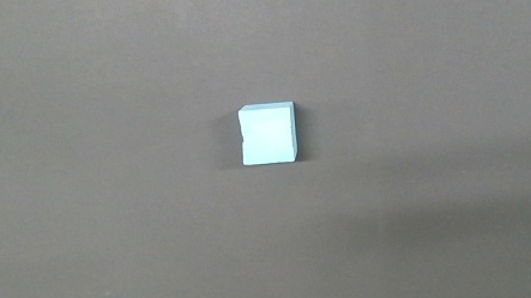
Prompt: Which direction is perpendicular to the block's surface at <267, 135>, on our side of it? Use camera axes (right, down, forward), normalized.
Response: [-0.14, 0.15, -0.98]

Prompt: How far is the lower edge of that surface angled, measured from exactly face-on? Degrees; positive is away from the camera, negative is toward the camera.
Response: 7

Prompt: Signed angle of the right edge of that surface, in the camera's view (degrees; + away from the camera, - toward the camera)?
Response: -8

